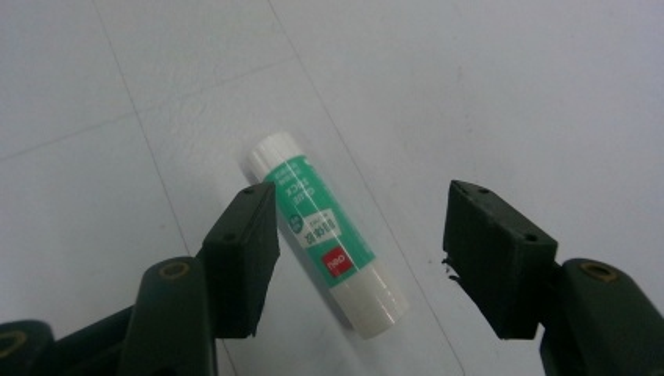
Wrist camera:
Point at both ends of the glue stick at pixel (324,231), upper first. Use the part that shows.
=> (264,139) and (388,327)
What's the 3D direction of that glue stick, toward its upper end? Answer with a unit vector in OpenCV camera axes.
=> (-0.56, -0.82, 0.12)
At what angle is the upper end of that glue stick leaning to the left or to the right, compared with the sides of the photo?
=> to the left by 33°
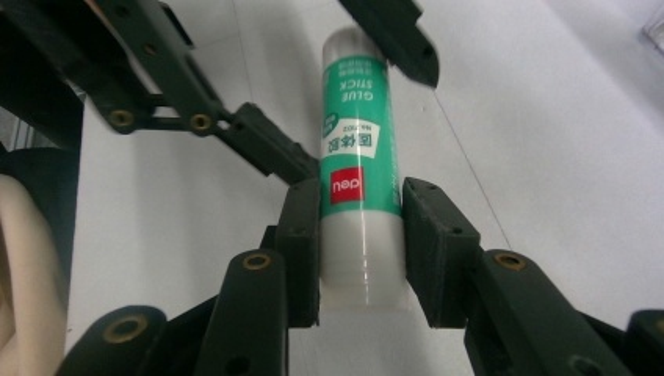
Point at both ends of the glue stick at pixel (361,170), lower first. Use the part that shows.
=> (367,308) and (355,28)
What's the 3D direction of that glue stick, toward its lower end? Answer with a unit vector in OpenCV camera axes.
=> (0.01, 0.95, -0.32)
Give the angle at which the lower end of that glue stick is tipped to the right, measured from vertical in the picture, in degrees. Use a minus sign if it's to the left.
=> 2
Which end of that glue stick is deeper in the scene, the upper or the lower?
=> the upper end
